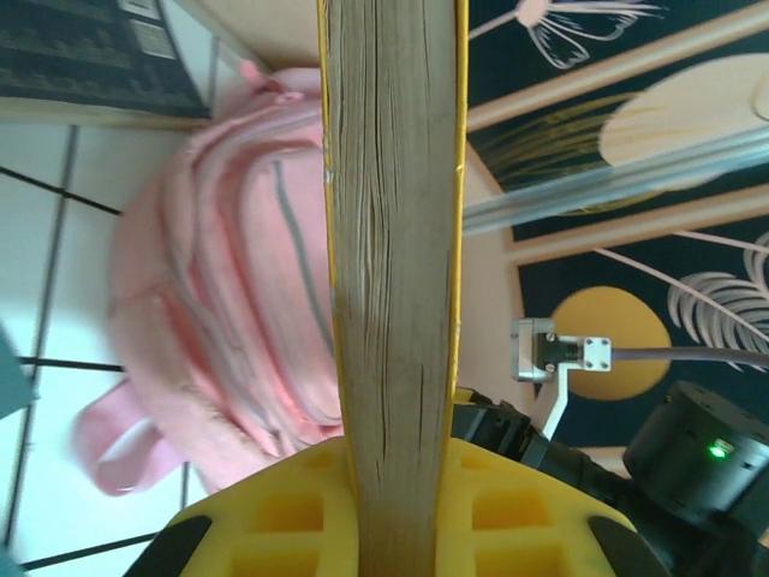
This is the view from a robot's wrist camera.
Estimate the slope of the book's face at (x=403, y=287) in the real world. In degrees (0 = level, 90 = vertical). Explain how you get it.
Normal (right, down, forward): [-0.21, 0.15, -0.97]
Up: [0.86, -0.19, -0.48]
Result: 75°.
